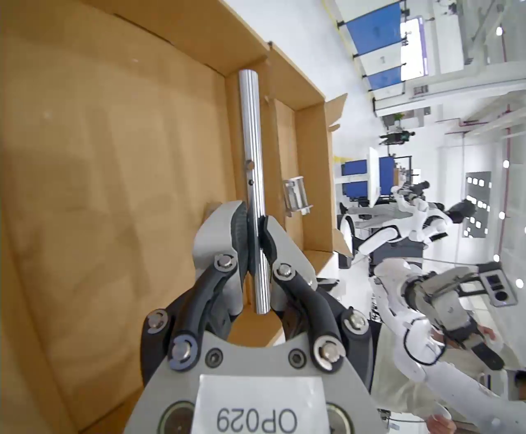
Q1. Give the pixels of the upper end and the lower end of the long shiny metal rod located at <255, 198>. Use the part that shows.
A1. <249, 69> and <260, 314>

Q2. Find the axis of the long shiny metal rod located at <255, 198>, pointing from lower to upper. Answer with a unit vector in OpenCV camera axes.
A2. x=-0.04, y=-0.99, z=-0.13

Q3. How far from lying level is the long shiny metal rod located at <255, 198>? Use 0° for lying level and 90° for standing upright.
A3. 2°.

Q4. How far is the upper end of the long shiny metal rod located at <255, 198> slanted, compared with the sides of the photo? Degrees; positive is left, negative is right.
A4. 3

